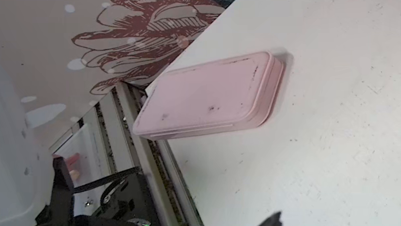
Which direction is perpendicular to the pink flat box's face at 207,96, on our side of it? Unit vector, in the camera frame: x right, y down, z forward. x=-0.74, y=-0.41, z=-0.53
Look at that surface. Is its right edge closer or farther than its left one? Closer.
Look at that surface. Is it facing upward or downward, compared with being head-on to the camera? Upward.
